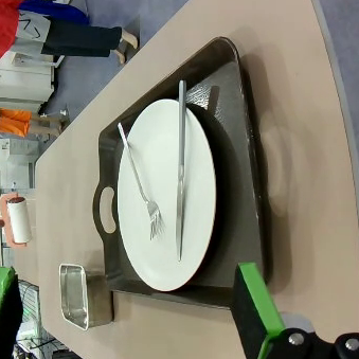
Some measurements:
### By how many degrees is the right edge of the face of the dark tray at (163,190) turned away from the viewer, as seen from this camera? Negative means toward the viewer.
-54

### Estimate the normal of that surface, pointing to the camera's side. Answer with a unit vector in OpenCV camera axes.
(-0.79, -0.04, -0.61)

